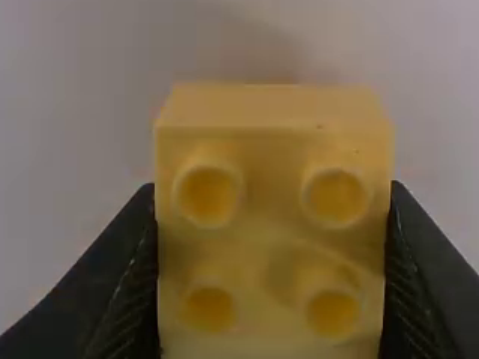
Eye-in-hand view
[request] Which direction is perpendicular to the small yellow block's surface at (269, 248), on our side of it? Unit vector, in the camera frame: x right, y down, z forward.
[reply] x=-0.05, y=0.33, z=-0.94
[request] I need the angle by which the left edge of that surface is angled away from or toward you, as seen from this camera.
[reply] 0 degrees.
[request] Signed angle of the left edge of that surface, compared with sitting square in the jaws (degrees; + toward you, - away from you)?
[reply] -1
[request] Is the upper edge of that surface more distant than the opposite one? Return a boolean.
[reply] False
